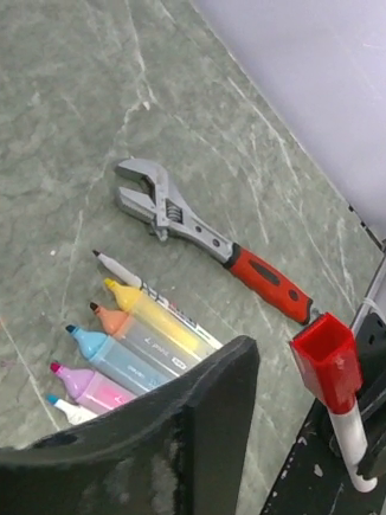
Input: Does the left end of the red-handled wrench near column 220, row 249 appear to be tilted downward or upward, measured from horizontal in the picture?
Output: up
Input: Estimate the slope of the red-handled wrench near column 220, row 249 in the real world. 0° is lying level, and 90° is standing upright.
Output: 0 degrees
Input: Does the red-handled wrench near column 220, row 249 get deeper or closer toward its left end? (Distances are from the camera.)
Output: closer
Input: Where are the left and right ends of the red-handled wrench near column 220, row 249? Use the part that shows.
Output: column 112, row 171 and column 317, row 318
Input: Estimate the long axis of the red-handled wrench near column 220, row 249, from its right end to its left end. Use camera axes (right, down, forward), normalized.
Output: [-0.78, -0.55, -0.28]
